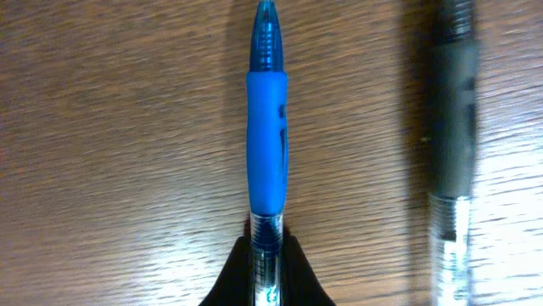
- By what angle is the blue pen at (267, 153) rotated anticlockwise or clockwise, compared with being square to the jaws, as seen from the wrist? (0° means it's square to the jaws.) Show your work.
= Ends: upper (267, 0); lower (266, 305)
Axis, lower to upper (right, down, forward): (0.00, -0.98, -0.21)
Fingers: (0.00, -0.44, 0.90)
Result: 0 degrees
